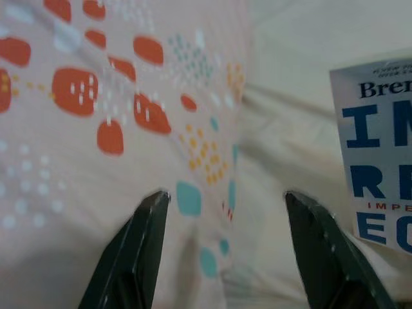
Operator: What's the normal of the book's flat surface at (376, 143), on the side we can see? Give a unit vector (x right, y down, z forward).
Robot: x=-0.61, y=0.53, z=-0.58
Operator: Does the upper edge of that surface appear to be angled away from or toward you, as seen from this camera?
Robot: toward
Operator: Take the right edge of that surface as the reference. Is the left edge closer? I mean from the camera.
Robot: no
